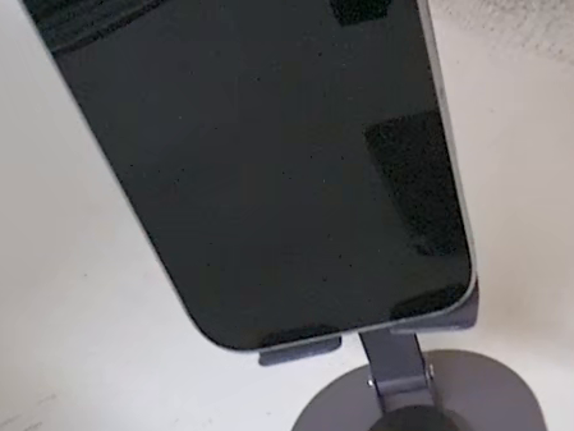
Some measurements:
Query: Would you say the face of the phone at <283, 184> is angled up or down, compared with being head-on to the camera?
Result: down
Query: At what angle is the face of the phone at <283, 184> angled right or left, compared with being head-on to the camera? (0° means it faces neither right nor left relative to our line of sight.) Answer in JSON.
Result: {"direction": "left", "degrees": 3}
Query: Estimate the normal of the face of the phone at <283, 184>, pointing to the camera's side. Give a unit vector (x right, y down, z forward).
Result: [-0.05, 0.53, -0.84]
